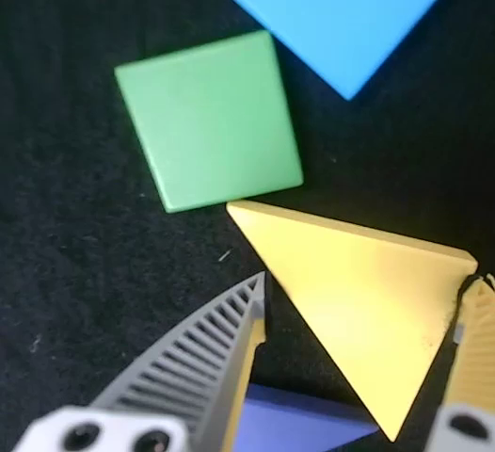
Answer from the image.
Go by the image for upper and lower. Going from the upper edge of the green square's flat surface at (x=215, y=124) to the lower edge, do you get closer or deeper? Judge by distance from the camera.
Deeper.
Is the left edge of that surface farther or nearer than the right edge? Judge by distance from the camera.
Farther.
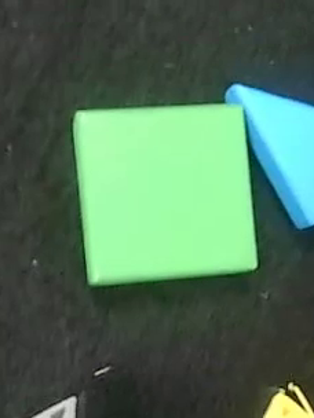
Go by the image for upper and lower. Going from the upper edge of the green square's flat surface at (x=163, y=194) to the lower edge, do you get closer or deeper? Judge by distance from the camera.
Closer.
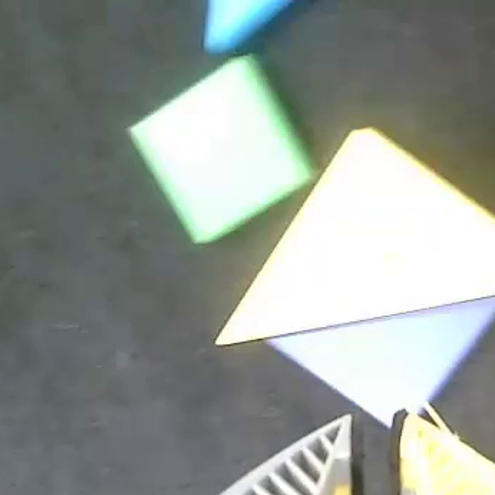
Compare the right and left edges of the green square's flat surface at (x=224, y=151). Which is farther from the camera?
The left edge.
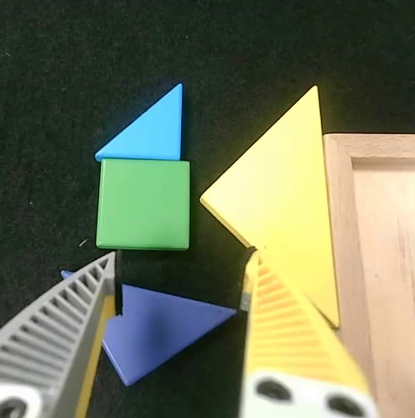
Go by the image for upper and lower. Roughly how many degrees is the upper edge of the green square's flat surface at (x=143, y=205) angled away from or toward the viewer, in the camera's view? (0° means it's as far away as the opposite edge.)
12° away from the viewer.
